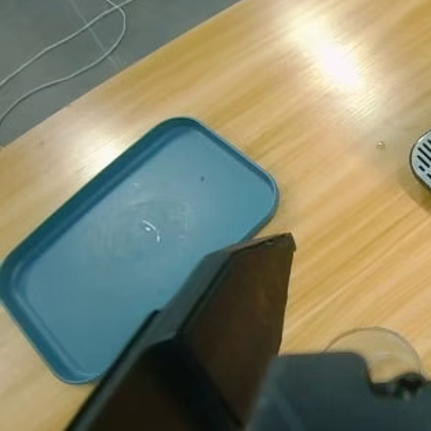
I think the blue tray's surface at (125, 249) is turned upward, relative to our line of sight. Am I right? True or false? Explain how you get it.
Normal (right, down, forward): (-0.48, -0.44, -0.76)
Result: true

